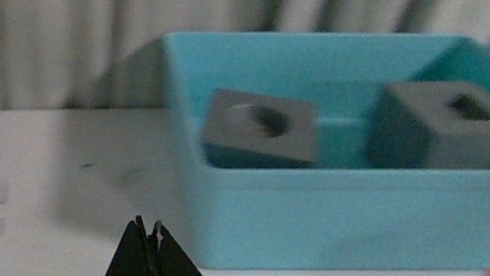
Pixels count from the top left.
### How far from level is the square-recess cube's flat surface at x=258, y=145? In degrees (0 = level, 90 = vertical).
4 degrees

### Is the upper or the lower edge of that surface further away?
the upper edge

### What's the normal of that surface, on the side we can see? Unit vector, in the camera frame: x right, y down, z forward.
[0.17, -0.77, -0.61]

